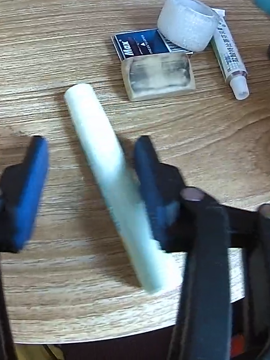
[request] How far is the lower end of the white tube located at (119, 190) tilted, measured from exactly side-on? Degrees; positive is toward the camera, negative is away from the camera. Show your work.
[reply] Ends: lower (162, 292); upper (76, 84)
Axis, upper to lower (right, down, forward): [0.39, 0.89, -0.22]
Result: 14
